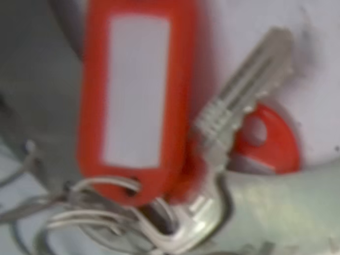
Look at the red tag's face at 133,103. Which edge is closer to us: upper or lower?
the lower edge

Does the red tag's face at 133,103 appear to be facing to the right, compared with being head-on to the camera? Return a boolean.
false

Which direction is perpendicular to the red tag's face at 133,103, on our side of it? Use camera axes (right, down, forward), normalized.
[-0.61, -0.28, -0.74]

